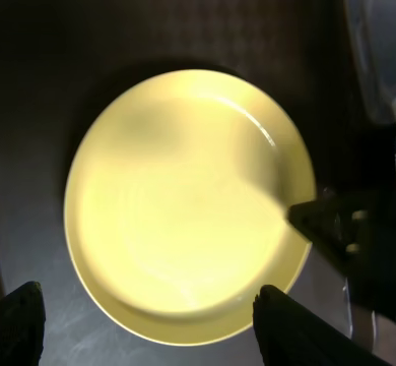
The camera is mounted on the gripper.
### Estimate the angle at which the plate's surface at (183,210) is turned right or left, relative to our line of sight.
right by 23 degrees

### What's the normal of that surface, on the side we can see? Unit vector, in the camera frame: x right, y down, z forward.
[0.43, 0.06, -0.90]

